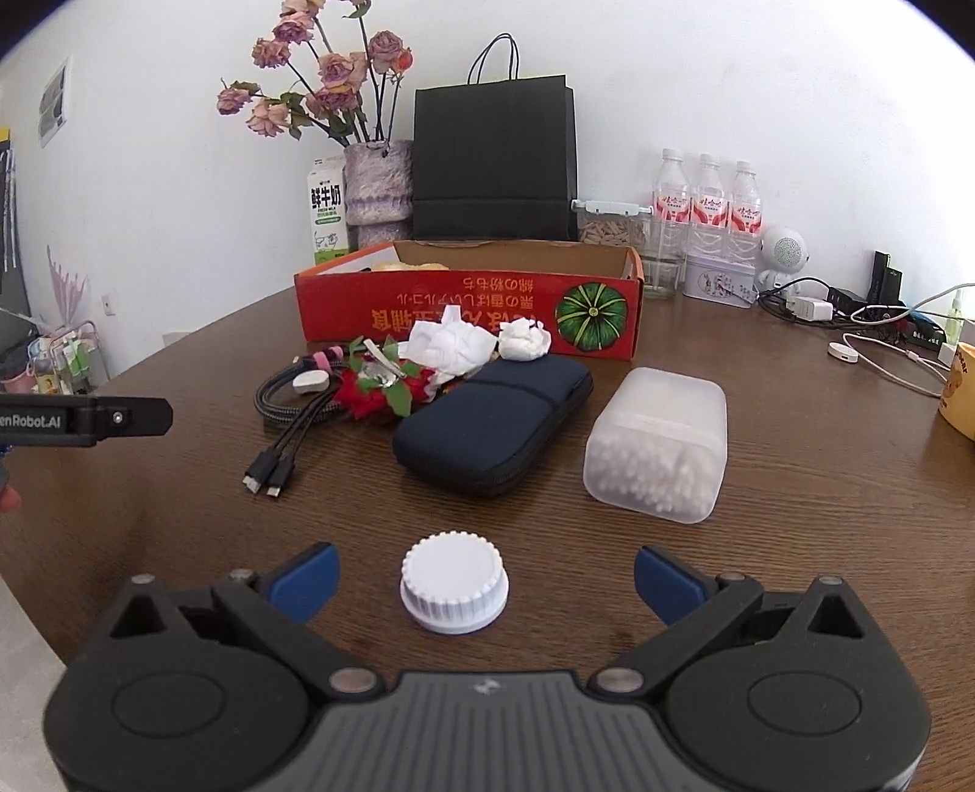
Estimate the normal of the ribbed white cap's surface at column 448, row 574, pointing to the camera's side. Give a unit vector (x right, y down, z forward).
[-0.02, -0.89, -0.45]

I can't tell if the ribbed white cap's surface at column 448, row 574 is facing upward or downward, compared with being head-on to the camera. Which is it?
Upward

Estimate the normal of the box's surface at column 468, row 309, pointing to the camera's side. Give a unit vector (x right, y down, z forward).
[-0.25, 0.50, -0.83]

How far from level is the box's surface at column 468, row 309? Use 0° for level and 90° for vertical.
86°

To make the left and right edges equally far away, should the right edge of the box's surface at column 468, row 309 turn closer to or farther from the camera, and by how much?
Turn it farther from the camera by 18°

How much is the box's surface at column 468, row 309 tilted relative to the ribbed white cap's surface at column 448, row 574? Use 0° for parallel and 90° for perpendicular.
87°

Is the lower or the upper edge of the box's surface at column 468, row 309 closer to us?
The upper edge

